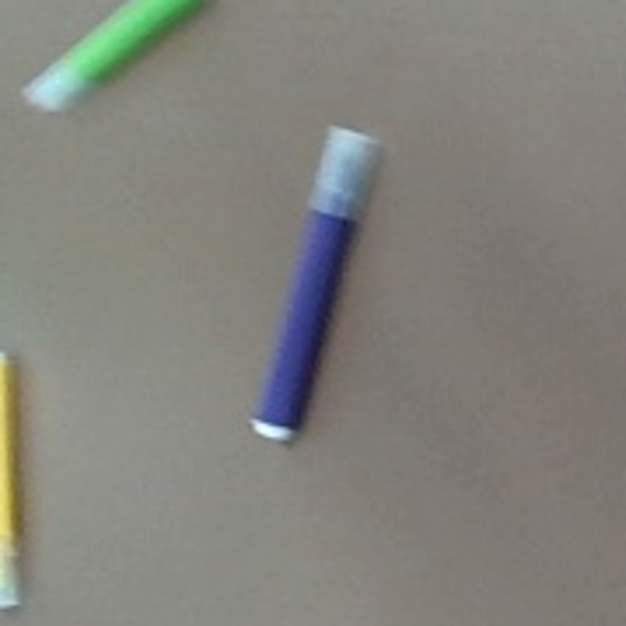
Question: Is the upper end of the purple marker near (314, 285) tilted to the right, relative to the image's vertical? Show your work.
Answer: Ends: upper (356, 131); lower (273, 439)
Result: Yes.

